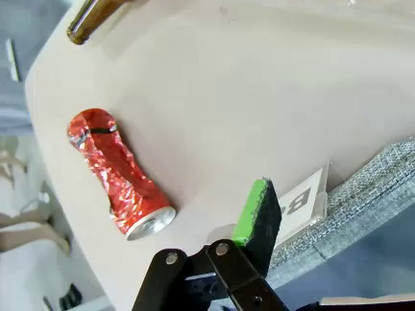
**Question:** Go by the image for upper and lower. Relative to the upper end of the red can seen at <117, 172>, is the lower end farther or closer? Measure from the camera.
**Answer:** closer

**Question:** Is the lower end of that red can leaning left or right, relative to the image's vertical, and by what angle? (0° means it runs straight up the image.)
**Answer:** right by 29°

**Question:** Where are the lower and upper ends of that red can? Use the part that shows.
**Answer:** <154, 233> and <86, 109>

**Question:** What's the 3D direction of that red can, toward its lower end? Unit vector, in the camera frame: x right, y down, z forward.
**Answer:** (0.55, 0.77, -0.33)

